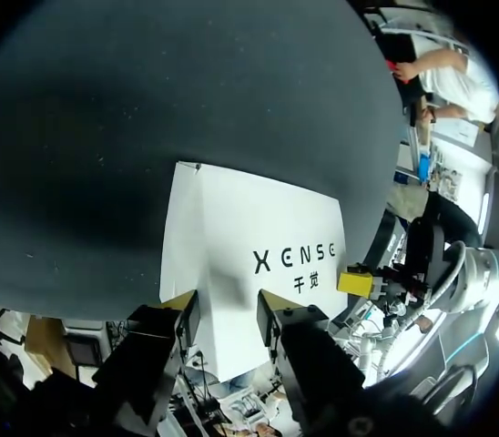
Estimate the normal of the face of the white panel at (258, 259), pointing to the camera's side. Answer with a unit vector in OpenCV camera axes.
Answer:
x=0.63, y=-0.19, z=-0.75
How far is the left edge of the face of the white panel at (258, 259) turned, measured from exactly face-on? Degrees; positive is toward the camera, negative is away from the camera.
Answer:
42
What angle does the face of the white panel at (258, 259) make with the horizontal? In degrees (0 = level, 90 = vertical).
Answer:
31 deg
